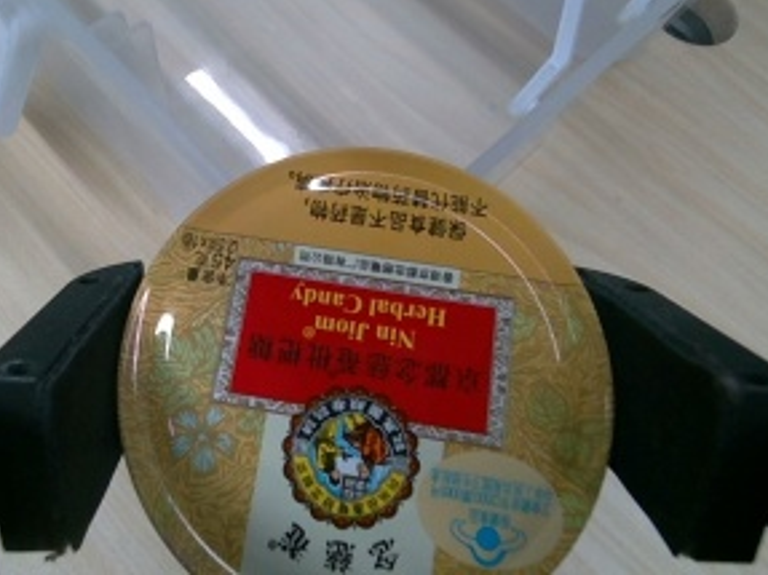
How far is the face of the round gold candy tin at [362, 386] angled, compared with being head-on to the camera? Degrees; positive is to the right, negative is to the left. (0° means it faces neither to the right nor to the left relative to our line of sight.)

6

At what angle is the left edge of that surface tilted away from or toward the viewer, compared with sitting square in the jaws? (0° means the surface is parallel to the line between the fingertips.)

away by 1 degree

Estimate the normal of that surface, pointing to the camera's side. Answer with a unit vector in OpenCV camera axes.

x=0.14, y=-0.16, z=-0.98

